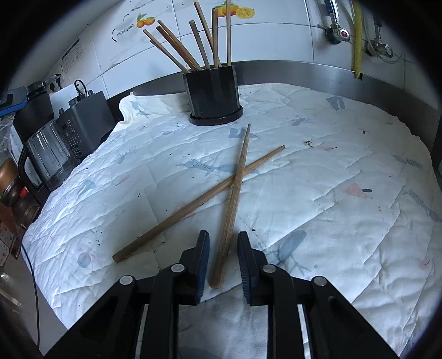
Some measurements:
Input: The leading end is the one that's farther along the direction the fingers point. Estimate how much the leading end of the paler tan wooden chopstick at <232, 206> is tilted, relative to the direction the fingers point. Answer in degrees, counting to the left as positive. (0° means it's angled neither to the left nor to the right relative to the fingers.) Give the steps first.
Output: Ends: upper <249, 123>; lower <214, 288>
Axis, lower to upper (right, down, forward): [0.21, -0.66, 0.73]
Fingers: [0.00, -0.19, 0.98]
Result: -14
